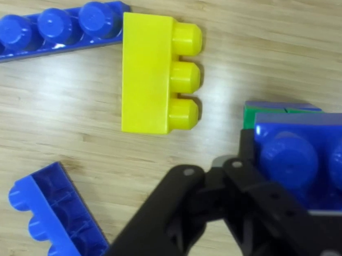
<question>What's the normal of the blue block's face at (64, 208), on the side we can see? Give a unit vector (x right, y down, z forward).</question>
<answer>[0.81, -0.38, -0.44]</answer>
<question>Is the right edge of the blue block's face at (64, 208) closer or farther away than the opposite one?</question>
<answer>farther away</answer>
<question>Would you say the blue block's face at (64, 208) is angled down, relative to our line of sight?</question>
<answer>no</answer>
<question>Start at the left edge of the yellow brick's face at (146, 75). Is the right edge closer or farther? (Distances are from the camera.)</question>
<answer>closer</answer>
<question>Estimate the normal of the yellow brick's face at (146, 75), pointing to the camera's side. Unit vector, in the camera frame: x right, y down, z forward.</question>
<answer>[-0.23, 0.21, -0.95]</answer>
